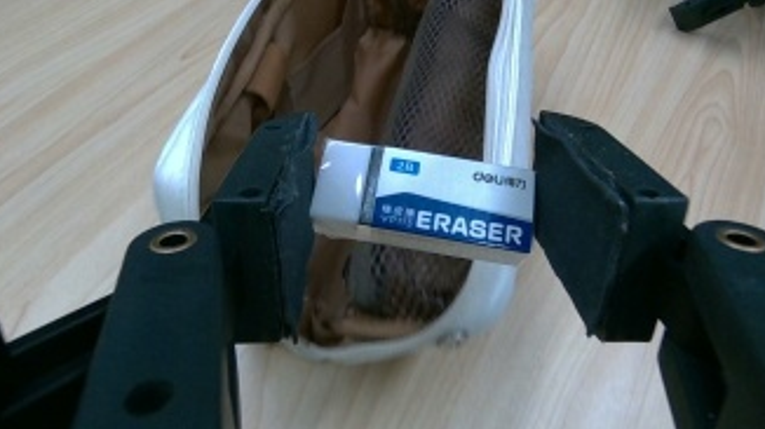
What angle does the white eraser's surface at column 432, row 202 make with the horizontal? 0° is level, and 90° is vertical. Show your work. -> Normal (right, down, forward): [0.01, -0.29, -0.96]
Up: [0.03, -0.53, -0.85]
Result: 15°
